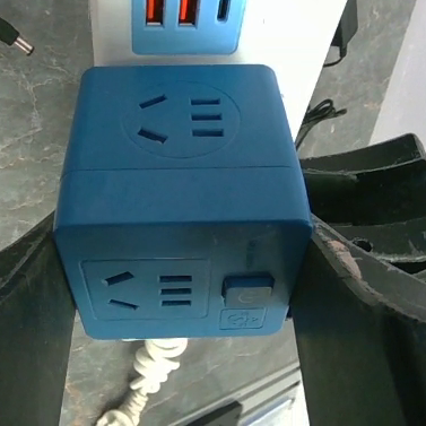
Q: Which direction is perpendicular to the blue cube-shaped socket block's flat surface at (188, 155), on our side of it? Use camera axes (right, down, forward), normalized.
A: (0.07, -0.61, -0.79)
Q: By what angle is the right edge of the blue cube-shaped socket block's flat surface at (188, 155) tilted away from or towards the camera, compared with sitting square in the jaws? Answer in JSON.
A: {"direction": "away", "degrees": 2}
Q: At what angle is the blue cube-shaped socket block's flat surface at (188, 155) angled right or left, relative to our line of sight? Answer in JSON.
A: {"direction": "right", "degrees": 3}
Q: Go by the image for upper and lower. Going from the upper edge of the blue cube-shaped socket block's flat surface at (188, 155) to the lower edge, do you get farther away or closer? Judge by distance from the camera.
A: closer
